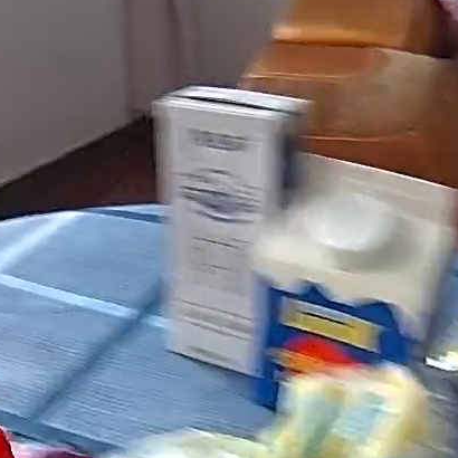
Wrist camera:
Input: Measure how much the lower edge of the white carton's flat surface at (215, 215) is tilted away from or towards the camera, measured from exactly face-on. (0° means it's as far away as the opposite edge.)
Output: 22° away from the camera
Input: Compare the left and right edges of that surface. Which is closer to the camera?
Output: the right edge
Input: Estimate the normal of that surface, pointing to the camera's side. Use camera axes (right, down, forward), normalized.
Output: x=-0.44, y=0.35, z=-0.83
